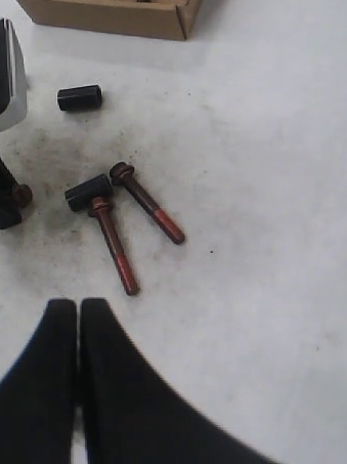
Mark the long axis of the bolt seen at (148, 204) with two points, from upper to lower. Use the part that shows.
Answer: (114, 166) and (183, 242)
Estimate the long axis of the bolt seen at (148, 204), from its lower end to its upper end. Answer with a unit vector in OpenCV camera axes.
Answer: x=-0.63, y=-0.72, z=0.29
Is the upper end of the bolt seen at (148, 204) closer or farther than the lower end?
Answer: Farther
